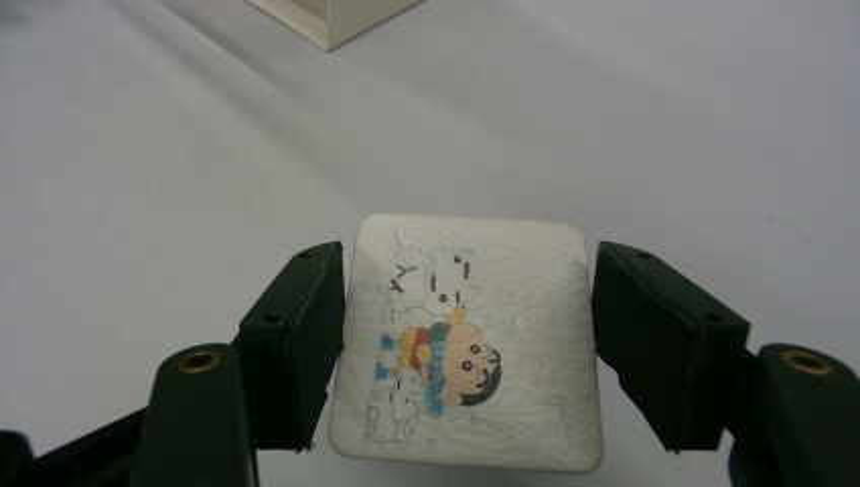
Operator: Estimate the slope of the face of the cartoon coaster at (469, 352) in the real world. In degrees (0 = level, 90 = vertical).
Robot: 9 degrees
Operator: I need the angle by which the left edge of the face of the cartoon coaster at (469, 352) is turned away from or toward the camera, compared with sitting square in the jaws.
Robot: Away by 2 degrees
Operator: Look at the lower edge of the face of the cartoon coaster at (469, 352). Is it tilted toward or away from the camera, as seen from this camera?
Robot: Toward
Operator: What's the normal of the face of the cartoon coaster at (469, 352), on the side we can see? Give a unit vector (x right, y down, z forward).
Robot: [-0.02, -0.44, -0.90]
